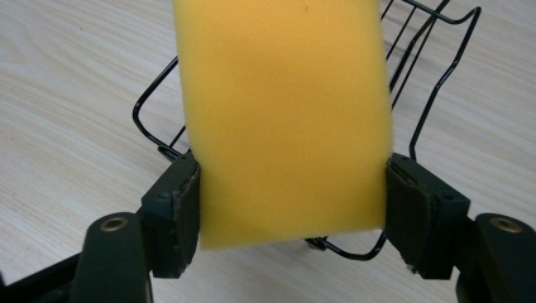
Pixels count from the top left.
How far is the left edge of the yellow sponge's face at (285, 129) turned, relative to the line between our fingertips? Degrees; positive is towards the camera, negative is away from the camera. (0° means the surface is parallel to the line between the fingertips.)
1
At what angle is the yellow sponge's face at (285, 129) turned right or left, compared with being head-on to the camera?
5 degrees right
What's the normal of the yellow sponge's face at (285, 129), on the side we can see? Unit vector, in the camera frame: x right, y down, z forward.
[0.02, 0.09, -1.00]
